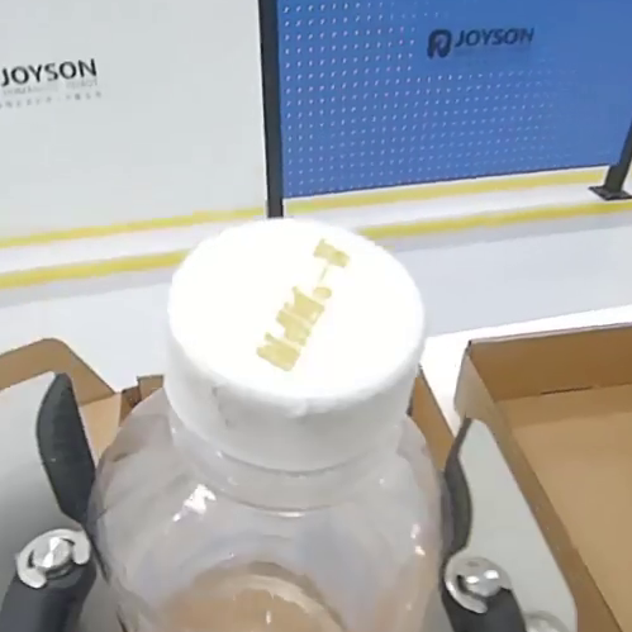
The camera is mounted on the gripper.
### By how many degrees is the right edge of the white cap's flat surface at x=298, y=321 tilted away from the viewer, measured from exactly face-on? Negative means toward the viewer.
8

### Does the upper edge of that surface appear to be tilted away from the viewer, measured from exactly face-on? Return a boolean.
True

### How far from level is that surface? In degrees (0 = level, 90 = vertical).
14°

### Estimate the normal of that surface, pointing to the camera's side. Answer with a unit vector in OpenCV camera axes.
[0.12, -0.65, -0.75]

